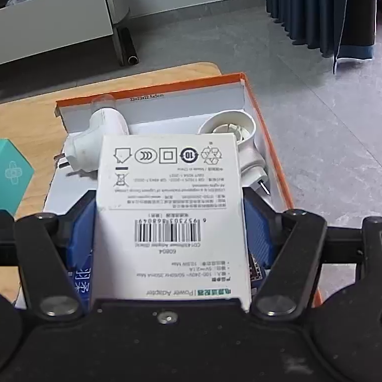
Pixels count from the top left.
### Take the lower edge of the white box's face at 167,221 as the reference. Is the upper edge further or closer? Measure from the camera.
further

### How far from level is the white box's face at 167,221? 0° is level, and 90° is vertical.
22°

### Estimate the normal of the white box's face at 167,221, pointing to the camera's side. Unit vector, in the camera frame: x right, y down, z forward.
(0.03, -0.40, -0.92)

